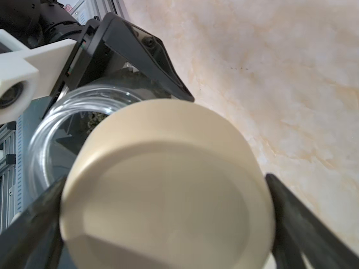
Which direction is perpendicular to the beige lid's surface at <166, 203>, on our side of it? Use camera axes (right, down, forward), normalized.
(0.05, 0.47, -0.88)
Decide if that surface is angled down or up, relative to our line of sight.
down
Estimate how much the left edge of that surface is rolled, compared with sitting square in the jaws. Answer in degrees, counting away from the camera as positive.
0
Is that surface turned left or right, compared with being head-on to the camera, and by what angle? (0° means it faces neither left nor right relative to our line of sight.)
0 degrees
